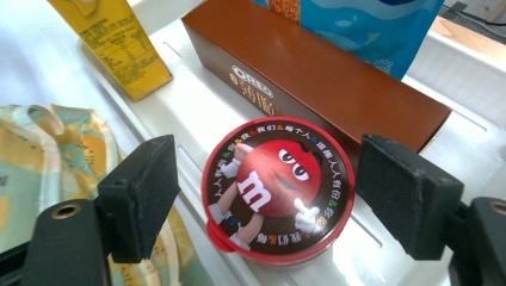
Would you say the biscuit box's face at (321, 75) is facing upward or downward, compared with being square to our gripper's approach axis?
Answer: up
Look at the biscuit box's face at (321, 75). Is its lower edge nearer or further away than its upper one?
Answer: nearer
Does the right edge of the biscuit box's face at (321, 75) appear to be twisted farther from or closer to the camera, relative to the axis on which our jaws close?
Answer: closer
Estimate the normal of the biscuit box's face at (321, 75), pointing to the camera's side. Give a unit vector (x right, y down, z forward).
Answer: (-0.15, -0.45, -0.88)
